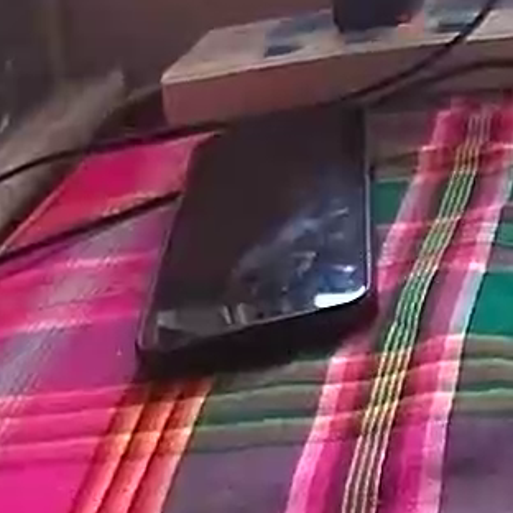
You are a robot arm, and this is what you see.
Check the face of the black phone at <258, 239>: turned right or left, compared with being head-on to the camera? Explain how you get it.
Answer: Normal (right, down, forward): (-0.24, -0.86, -0.45)
Result: left
